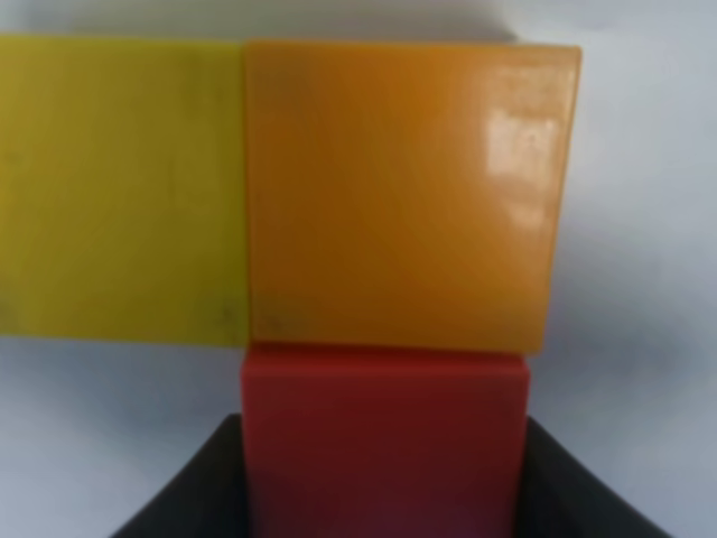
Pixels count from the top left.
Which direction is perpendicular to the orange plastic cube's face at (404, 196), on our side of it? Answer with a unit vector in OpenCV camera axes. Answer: (-0.03, 0.30, -0.95)
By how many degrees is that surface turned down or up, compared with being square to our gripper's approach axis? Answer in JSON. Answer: {"direction": "up", "degrees": 5}
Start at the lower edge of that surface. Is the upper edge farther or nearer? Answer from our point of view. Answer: Nearer
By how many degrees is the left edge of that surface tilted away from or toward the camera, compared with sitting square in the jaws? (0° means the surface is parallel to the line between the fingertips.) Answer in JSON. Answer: {"direction": "away", "degrees": 2}
